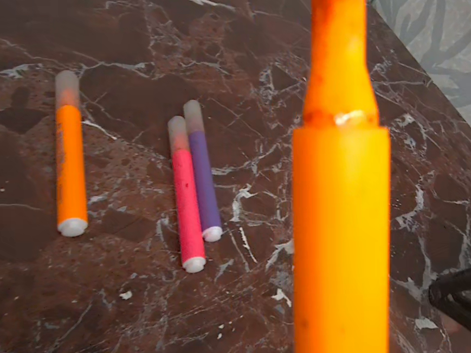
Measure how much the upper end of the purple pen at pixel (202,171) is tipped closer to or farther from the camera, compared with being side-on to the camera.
37 degrees farther.

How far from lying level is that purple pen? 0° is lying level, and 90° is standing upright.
0 degrees.

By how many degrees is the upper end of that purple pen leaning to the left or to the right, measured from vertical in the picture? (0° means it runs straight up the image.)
9 degrees left.

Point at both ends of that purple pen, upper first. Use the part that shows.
(192,100) and (213,241)

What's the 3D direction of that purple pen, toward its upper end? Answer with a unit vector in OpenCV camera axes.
x=-0.17, y=-0.81, z=0.56

